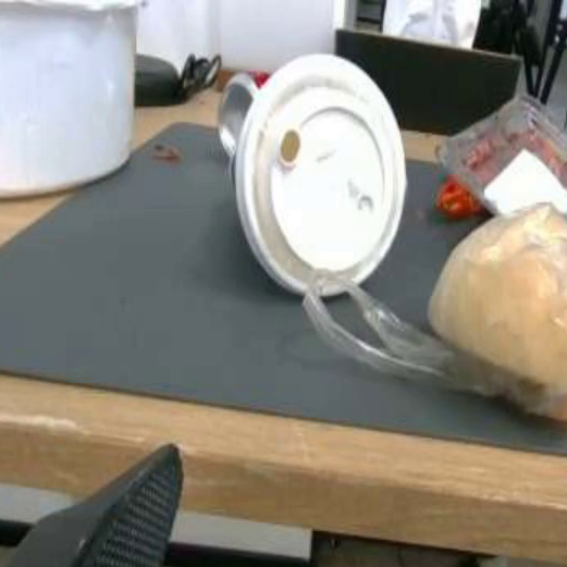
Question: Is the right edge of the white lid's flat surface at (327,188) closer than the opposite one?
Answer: no

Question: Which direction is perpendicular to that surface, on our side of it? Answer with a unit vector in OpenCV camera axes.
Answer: x=0.28, y=0.05, z=-0.96

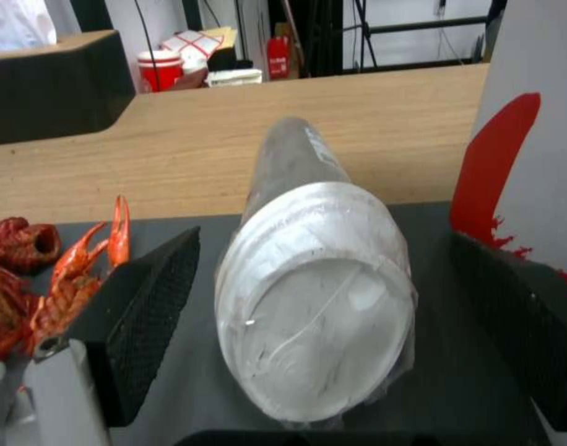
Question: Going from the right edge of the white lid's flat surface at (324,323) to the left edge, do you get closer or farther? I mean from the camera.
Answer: closer

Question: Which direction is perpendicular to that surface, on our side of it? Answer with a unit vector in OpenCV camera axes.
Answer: x=0.11, y=0.45, z=-0.88

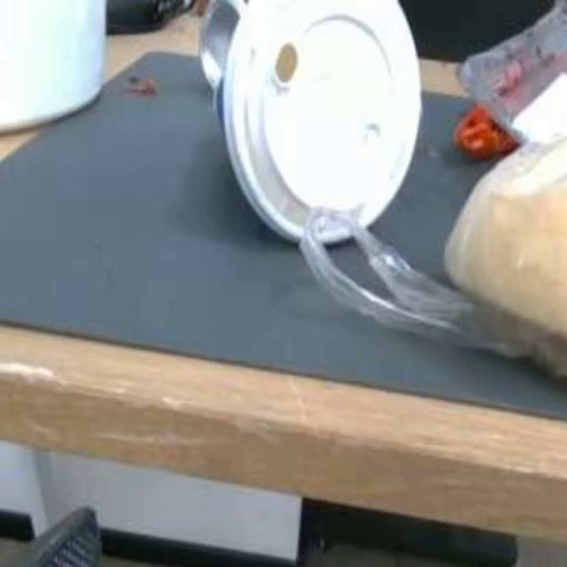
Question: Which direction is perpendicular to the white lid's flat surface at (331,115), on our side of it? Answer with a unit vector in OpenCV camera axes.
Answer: x=0.29, y=0.11, z=-0.95

